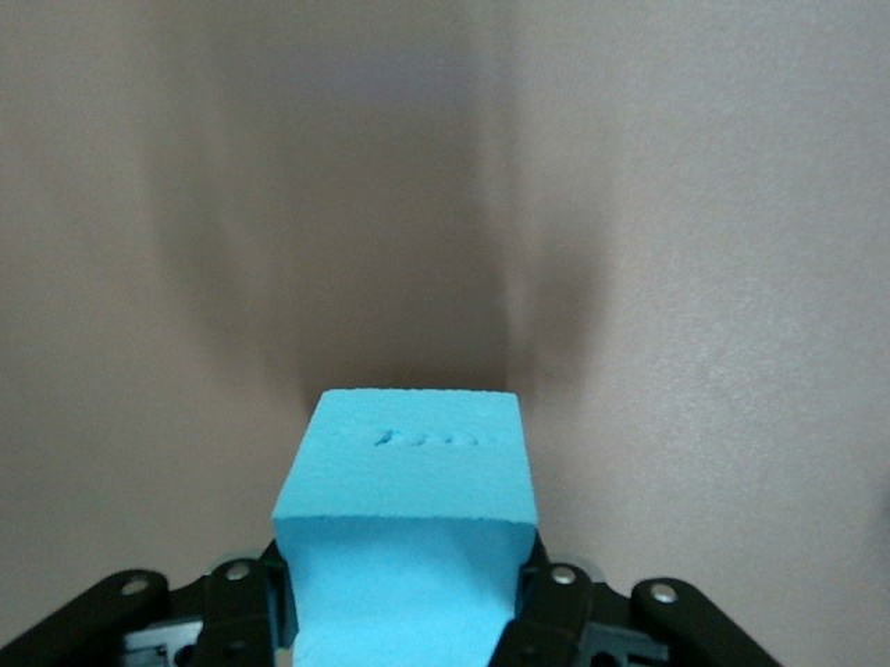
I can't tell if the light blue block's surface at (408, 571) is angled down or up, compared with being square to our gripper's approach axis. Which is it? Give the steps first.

Normal (right, down, forward): x=-0.02, y=0.31, z=-0.95
Fingers: x=0.01, y=-0.08, z=1.00
Result: down

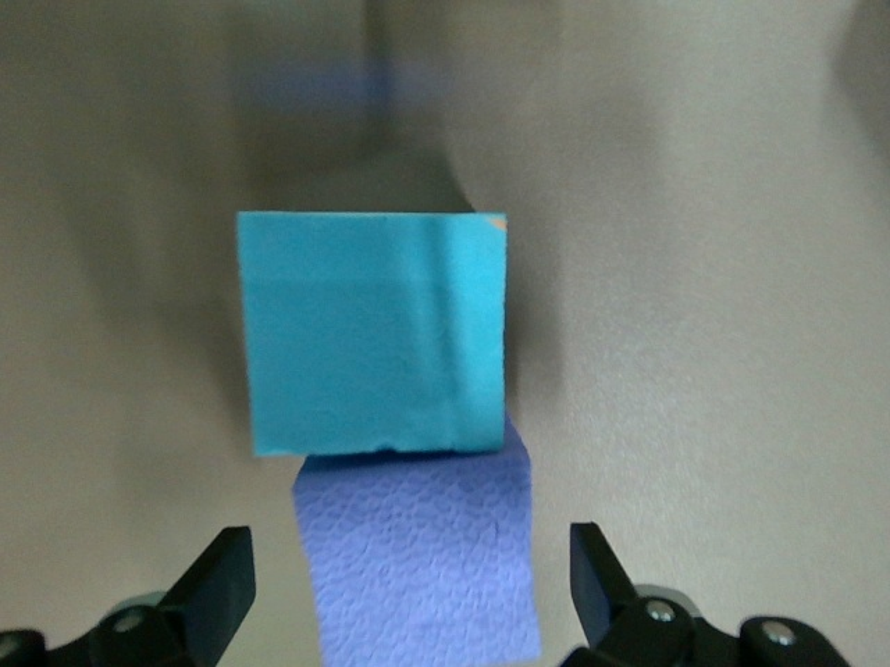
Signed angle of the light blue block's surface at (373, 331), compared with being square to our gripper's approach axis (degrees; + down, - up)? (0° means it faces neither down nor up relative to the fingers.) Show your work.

Normal (right, down, forward): x=0.04, y=0.15, z=-0.99
Fingers: x=0.00, y=-0.11, z=0.99
Result: 2

